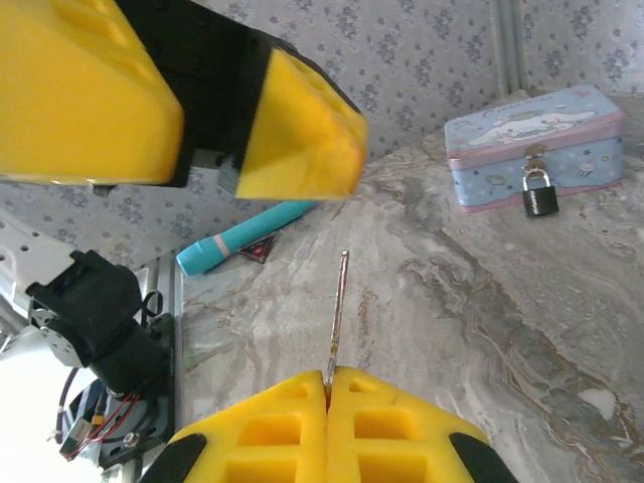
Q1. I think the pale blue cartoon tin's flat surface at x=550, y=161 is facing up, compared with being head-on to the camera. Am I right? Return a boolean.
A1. False

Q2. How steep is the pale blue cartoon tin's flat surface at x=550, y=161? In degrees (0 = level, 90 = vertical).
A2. 84 degrees

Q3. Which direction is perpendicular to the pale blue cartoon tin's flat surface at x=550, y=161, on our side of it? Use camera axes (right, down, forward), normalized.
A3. [-0.17, 0.67, -0.72]

